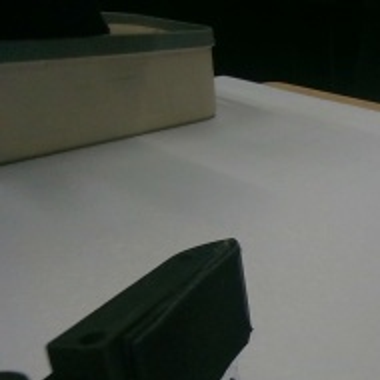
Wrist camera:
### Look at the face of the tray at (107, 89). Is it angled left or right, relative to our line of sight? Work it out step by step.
Normal (right, down, forward): x=0.55, y=0.28, z=-0.78
Result: Right.

